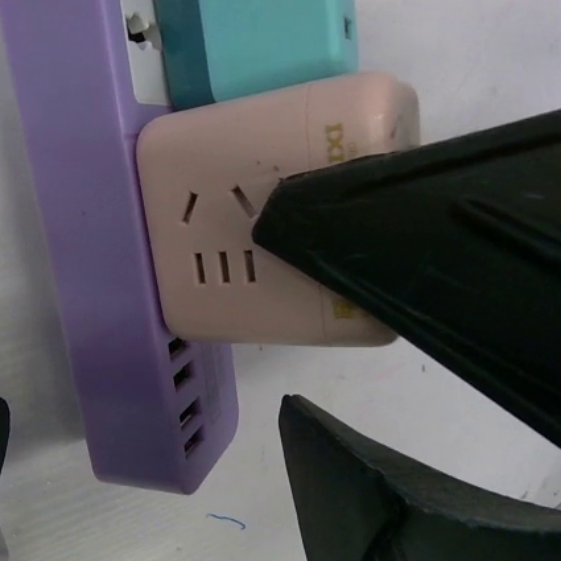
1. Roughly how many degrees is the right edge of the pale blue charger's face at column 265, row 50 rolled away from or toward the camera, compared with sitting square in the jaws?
Toward by 24°.
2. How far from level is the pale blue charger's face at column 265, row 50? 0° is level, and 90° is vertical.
52°.
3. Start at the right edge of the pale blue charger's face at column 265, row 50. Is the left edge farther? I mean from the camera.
Yes.
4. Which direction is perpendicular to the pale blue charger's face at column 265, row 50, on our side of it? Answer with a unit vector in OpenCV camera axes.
(-0.21, 0.20, -0.96)
